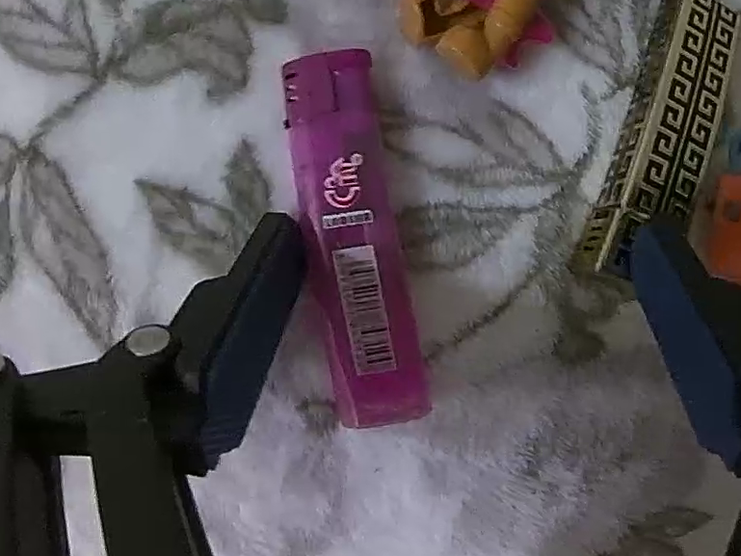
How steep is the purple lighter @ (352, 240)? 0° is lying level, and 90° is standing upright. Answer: 1 degree.
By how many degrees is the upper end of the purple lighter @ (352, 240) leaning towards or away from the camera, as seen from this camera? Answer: 0 degrees.
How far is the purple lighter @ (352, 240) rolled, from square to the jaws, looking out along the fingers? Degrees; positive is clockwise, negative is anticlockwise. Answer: -13
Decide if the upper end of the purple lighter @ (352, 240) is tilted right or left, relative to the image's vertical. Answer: Left.
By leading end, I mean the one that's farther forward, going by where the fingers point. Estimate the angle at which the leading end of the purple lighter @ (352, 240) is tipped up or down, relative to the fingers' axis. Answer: Up by 61 degrees.
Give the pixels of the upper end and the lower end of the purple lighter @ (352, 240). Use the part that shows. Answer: (323, 51) and (391, 425)
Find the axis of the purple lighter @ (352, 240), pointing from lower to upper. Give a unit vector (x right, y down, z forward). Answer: x=-0.18, y=-0.98, z=-0.07
